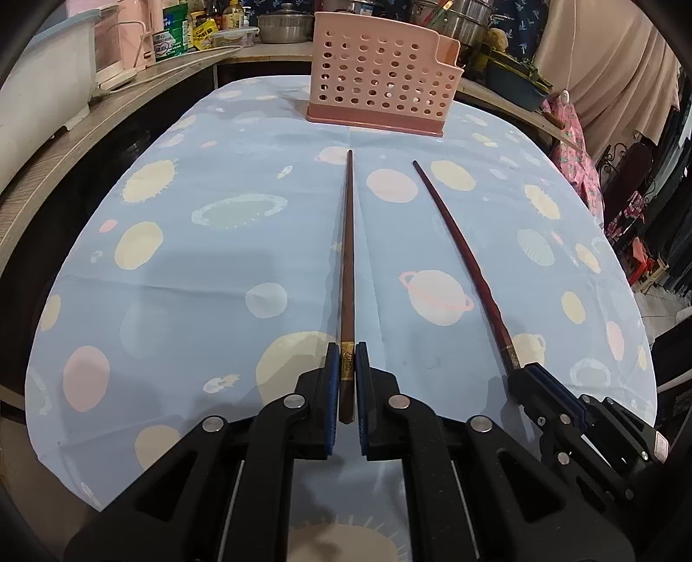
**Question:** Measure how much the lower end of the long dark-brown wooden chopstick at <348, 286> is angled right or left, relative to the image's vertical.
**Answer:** 1° left

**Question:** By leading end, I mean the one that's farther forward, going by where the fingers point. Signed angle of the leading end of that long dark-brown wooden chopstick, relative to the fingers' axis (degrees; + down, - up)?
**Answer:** -37

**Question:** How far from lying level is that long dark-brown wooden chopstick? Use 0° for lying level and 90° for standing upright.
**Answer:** 4°

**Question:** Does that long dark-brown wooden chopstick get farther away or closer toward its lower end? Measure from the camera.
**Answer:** closer

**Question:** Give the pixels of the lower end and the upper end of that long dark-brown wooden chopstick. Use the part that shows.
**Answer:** <346, 423> and <350, 150>

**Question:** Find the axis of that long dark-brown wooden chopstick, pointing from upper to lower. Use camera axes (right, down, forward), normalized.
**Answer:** (-0.02, 0.80, -0.60)

